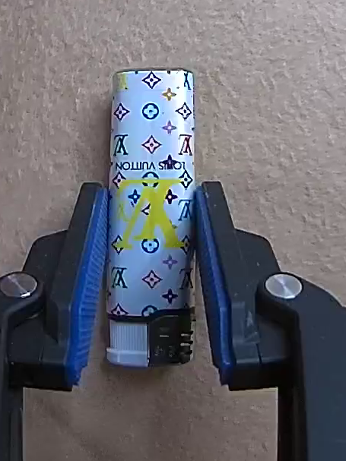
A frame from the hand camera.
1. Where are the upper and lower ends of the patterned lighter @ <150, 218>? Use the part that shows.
<155, 69> and <145, 366>
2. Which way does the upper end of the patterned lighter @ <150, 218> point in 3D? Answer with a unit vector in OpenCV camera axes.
[0.02, -1.00, 0.04]
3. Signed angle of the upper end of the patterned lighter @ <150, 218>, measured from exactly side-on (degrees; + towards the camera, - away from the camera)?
-4
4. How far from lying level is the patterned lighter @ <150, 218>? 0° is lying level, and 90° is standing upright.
2°
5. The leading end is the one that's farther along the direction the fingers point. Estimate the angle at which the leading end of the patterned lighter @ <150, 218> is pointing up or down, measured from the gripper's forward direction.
54° up
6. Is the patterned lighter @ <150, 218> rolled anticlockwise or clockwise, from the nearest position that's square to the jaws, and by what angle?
2° clockwise
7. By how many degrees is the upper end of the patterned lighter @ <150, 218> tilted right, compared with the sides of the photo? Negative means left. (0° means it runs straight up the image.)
2
